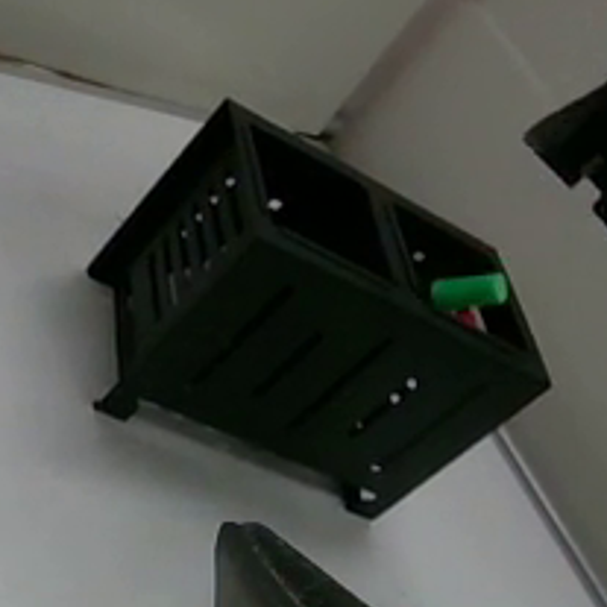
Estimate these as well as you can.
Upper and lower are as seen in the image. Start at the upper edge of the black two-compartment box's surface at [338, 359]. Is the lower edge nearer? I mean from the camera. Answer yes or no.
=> no
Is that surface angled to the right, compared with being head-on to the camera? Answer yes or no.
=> yes
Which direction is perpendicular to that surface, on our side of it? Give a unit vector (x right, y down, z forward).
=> (0.13, 0.69, -0.71)
